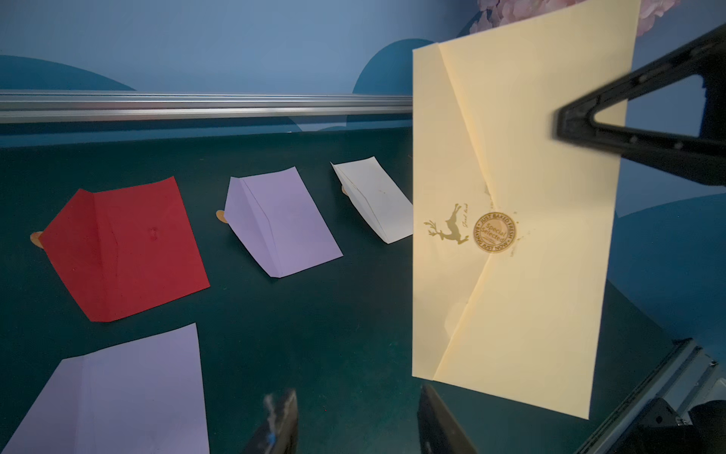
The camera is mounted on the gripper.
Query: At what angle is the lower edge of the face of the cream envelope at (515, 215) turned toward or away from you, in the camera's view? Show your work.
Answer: Normal (right, down, forward): x=-0.38, y=0.12, z=-0.92
Result: 5 degrees away from me
